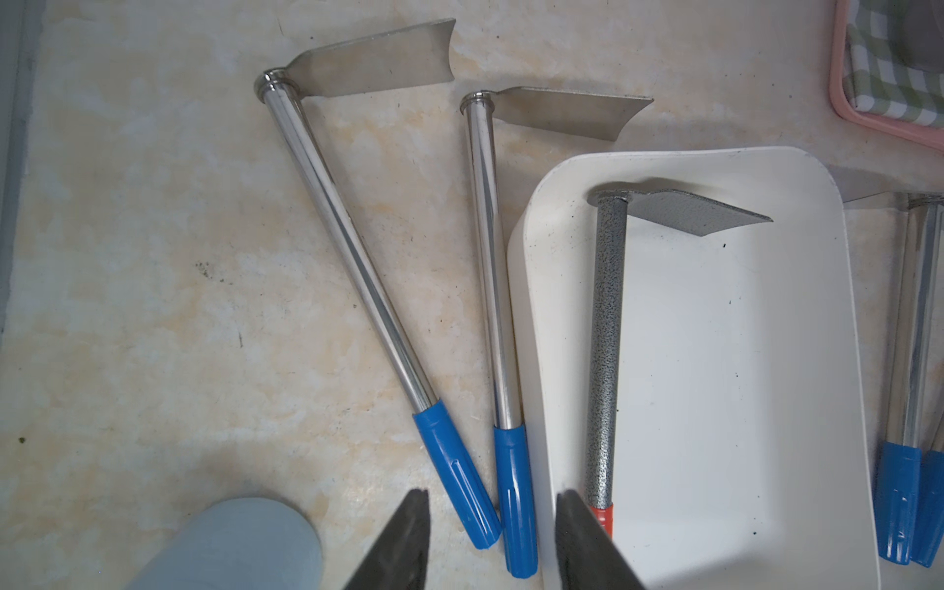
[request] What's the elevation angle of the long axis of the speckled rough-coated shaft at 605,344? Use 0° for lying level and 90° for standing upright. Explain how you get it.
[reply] Ends: upper 613,191; lower 595,507
Axis, lower to upper (right, down, forward): [0.05, -1.00, -0.01]
Up: [0.16, -0.05, -0.99]
Result: 3 degrees
